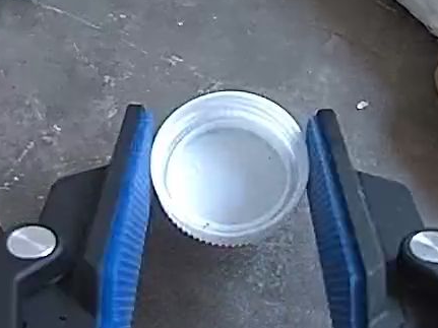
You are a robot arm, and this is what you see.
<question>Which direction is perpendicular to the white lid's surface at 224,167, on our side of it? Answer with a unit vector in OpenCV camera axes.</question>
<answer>(-0.07, -0.30, -0.95)</answer>
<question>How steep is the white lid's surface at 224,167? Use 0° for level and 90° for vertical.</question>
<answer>11 degrees</answer>
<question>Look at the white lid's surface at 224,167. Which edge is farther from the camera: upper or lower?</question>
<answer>upper</answer>
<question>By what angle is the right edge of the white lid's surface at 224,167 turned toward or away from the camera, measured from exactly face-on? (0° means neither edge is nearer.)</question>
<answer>4 degrees toward</answer>
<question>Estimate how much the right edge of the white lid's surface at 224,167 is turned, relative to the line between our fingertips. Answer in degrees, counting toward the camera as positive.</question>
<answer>4</answer>
